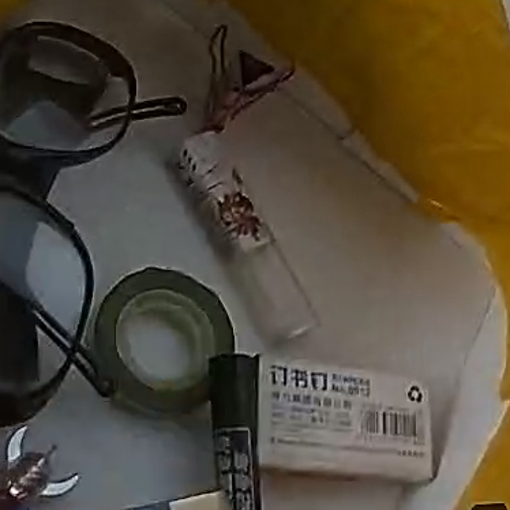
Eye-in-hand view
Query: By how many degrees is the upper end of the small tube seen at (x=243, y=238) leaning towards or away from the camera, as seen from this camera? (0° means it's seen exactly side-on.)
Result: away by 4 degrees
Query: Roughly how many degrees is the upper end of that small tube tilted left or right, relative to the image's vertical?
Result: left by 29 degrees
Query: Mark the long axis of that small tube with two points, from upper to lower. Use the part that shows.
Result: (x=188, y=138) and (x=297, y=337)
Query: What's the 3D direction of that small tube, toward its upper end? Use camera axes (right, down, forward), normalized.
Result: [-0.48, -0.88, 0.05]
